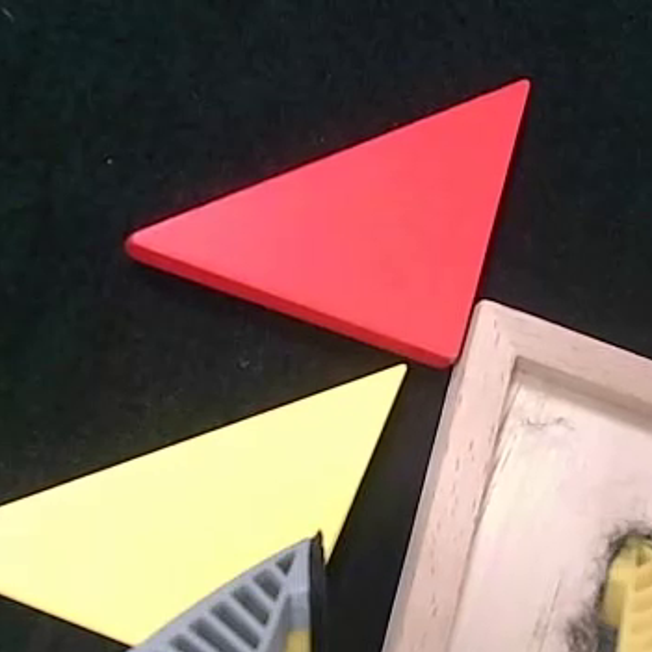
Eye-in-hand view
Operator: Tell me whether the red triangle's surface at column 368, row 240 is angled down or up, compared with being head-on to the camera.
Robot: Up
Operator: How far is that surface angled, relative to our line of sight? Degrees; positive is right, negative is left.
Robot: 14
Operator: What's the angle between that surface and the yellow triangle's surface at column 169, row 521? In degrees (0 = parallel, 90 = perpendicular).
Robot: 1°
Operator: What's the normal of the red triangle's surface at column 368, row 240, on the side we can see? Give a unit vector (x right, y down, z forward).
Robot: x=0.18, y=-0.27, z=-0.95
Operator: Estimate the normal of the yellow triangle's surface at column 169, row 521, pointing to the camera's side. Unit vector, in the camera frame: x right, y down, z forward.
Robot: x=0.18, y=-0.26, z=-0.95
